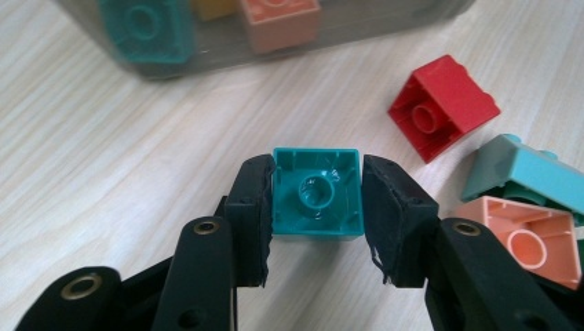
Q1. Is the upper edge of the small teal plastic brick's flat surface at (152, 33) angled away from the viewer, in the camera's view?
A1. no

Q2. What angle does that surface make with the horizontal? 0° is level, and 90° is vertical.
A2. 88 degrees

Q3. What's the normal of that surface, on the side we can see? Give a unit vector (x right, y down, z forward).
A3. x=0.23, y=0.93, z=-0.29

